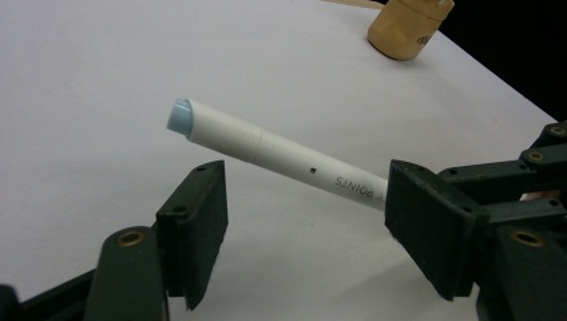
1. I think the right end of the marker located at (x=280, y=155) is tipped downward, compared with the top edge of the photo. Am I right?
yes
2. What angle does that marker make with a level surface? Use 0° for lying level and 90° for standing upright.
7°
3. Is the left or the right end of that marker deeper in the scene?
right
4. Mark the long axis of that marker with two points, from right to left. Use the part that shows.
(x=389, y=195) and (x=169, y=115)
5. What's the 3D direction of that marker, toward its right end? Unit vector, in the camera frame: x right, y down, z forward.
[0.90, 0.33, 0.30]
